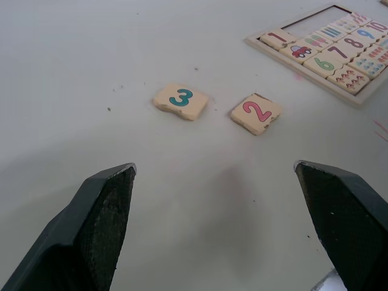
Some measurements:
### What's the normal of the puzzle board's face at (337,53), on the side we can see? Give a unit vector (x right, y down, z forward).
[0.12, -0.60, -0.79]

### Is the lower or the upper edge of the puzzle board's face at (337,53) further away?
the upper edge

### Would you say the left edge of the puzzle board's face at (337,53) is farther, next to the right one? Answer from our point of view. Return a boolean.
false

